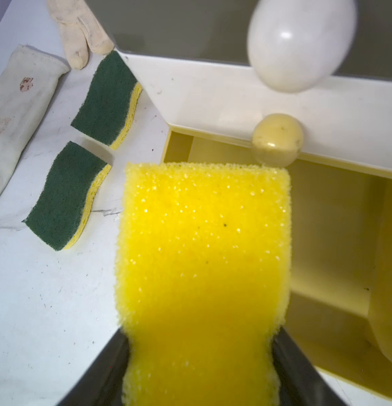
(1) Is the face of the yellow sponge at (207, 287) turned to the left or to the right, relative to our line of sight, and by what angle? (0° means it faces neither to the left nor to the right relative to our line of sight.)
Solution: Left by 1 deg
